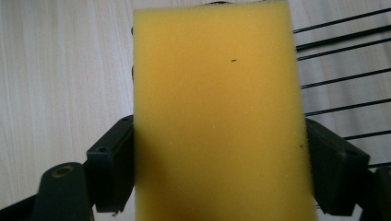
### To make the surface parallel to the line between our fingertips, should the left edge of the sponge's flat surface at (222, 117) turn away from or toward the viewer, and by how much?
Turn it 2° toward the viewer.

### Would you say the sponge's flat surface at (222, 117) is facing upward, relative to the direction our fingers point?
Yep.

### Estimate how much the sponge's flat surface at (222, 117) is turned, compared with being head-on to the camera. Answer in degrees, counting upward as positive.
3

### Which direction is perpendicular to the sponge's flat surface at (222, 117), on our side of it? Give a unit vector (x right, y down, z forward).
(-0.03, -0.09, -1.00)

